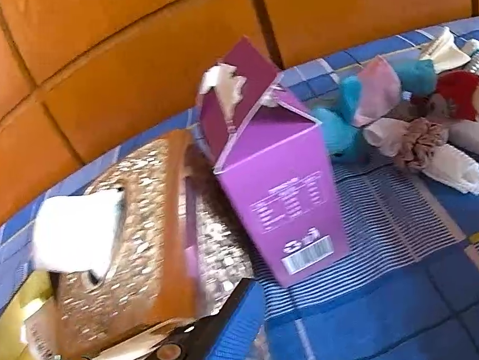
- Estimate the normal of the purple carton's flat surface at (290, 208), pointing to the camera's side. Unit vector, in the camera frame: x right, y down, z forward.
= x=0.22, y=0.54, z=-0.81
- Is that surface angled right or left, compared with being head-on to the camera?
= right
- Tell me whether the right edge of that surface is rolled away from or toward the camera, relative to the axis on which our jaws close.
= away
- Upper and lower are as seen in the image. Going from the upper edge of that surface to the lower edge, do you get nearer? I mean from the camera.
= nope
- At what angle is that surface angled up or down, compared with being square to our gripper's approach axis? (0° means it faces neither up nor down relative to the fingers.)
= down by 25 deg
